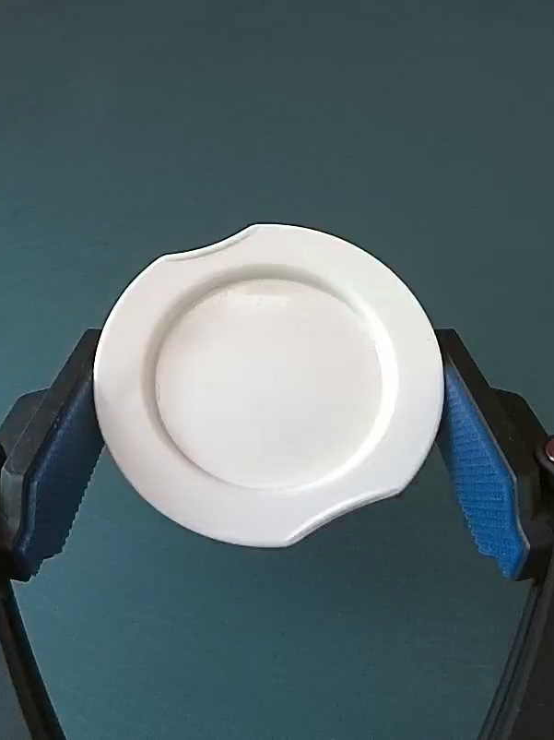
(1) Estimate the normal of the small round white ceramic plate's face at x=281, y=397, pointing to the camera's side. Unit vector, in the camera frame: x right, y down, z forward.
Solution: [-0.03, -0.32, -0.95]
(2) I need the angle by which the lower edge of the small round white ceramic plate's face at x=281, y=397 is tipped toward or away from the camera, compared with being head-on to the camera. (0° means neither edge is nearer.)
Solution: 16 deg toward
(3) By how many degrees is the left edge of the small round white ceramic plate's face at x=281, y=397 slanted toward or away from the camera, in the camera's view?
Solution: 2 deg away
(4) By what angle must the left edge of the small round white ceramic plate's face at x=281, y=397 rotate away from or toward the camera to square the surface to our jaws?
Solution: turn it 3 deg toward the camera
